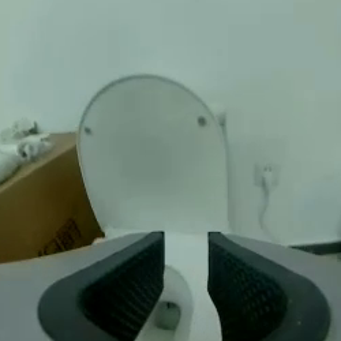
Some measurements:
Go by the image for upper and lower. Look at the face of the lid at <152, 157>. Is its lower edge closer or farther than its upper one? farther
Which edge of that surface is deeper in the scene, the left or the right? left
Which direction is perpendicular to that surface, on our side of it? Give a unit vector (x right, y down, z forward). x=-0.29, y=0.39, z=-0.88
